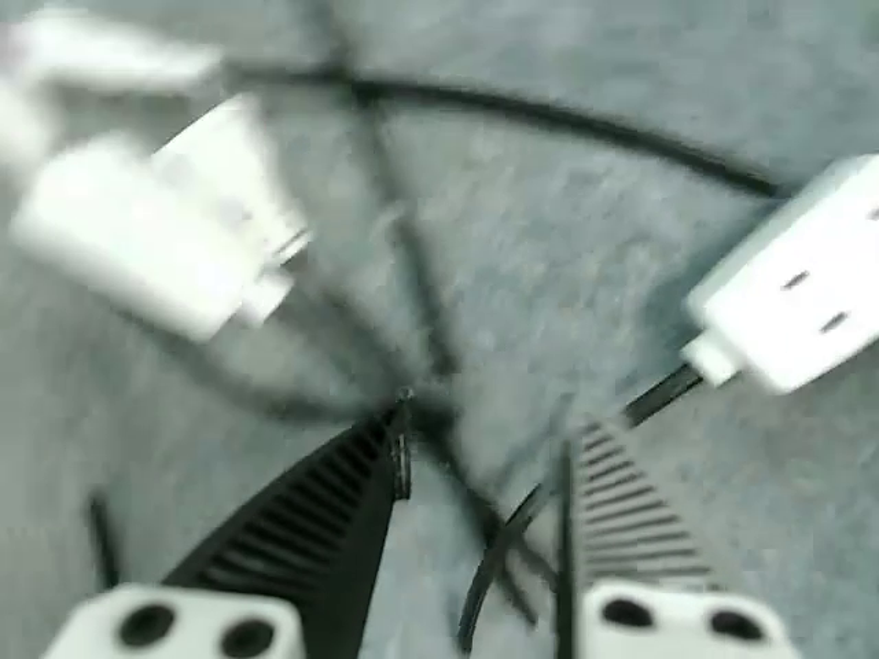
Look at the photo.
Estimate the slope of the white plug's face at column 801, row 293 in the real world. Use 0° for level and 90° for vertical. 5°
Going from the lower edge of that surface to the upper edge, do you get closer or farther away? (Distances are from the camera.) closer
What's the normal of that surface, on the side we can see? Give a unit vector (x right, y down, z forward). x=-0.21, y=0.25, z=-0.94
